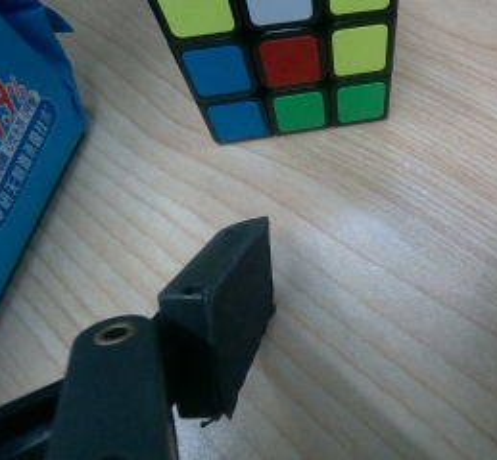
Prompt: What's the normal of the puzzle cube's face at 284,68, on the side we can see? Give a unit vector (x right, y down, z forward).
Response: x=0.04, y=0.83, z=-0.55

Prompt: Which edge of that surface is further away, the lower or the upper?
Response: Lower.

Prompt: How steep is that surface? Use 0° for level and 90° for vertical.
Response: 87 deg.

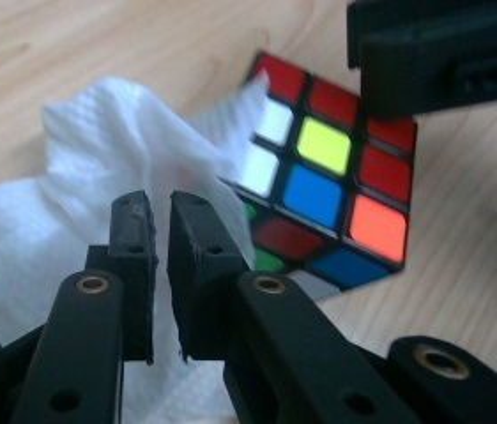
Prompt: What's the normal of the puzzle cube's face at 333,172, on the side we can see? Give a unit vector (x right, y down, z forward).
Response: x=0.43, y=-0.40, z=-0.81

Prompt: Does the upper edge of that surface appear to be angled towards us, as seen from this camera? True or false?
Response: False.

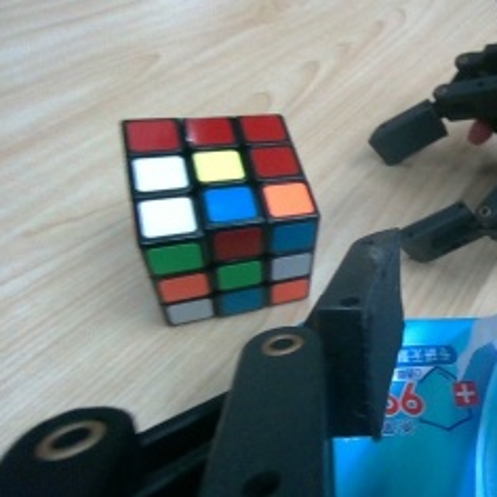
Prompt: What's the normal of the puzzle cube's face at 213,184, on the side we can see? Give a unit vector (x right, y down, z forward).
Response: x=-0.03, y=-0.57, z=-0.82

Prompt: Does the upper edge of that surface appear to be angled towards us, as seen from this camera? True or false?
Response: False.

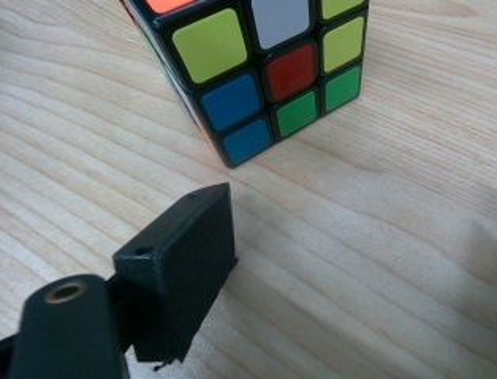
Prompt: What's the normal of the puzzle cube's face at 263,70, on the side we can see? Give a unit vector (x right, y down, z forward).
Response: x=0.49, y=0.70, z=-0.52

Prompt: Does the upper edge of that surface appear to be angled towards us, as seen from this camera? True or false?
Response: True.

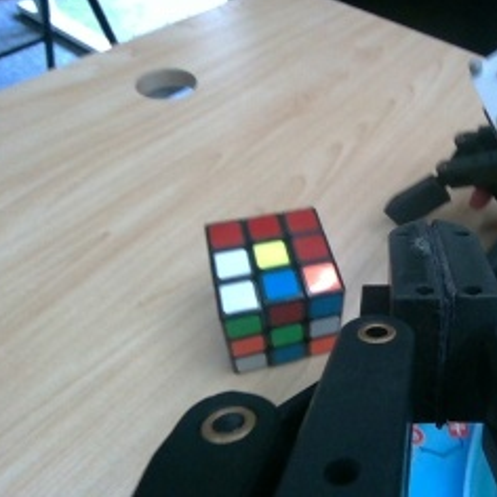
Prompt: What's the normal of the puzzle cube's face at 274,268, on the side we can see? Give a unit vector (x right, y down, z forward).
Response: x=-0.09, y=-0.63, z=-0.77

